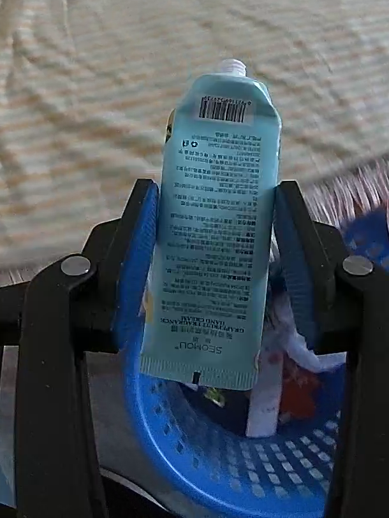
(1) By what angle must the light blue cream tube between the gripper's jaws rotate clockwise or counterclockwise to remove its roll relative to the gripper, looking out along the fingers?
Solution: Turn it counterclockwise by 9°.
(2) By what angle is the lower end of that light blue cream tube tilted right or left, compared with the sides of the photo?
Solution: Left by 7°.
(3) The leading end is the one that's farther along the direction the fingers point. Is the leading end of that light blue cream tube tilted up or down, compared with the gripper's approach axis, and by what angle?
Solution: Up by 53°.
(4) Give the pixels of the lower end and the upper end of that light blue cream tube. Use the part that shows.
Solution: (x=193, y=385) and (x=235, y=60)
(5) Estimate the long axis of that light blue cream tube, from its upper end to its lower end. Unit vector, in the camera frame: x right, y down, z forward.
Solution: x=-0.13, y=0.99, z=0.05
